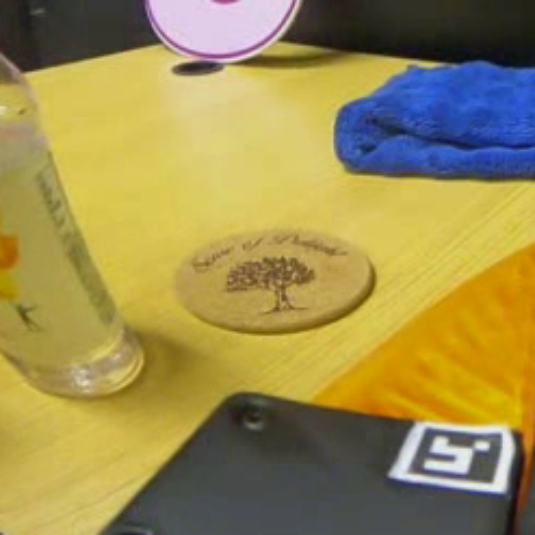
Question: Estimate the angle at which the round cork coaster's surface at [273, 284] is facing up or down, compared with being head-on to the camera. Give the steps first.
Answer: Normal (right, down, forward): (-0.20, -0.82, -0.53)
Result: 55° up

